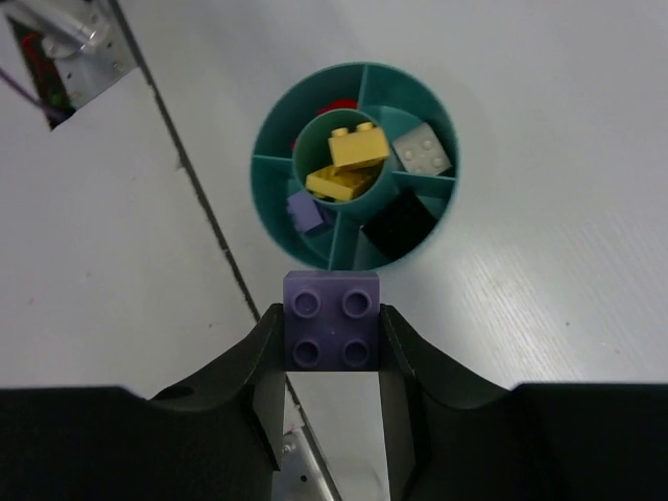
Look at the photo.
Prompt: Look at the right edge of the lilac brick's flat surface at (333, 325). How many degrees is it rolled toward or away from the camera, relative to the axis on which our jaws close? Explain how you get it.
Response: Normal (right, down, forward): x=0.01, y=0.00, z=-1.00
Line between the fingertips: x=1.00, y=-0.01, z=-0.01
Result: Away from the camera by 1 degree.

